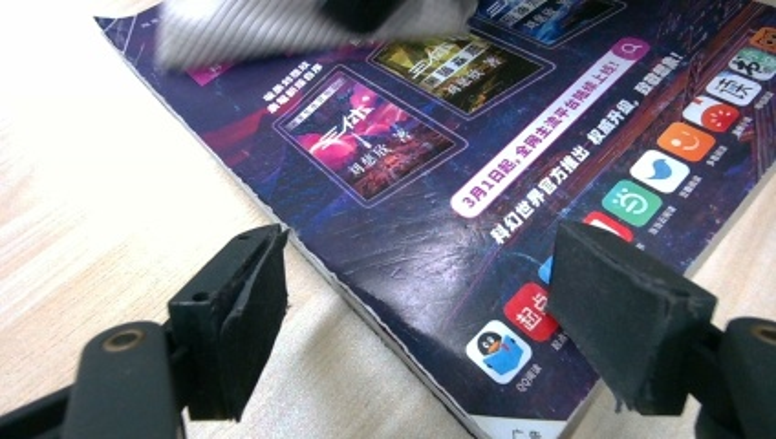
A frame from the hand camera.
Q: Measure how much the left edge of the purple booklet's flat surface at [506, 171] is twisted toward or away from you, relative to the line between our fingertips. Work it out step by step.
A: Normal (right, down, forward): (-0.15, -0.52, -0.84)
Line between the fingertips: (1.00, 0.00, 0.00)
Result: 8° away from me
